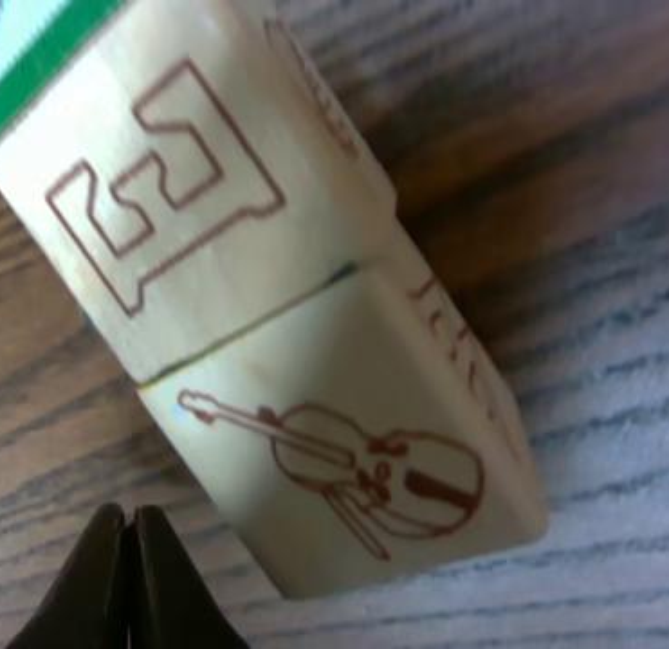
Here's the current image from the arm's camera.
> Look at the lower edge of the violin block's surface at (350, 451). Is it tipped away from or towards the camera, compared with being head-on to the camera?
Away from the camera
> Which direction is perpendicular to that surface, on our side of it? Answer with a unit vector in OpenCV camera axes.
[-0.09, 0.35, -0.93]
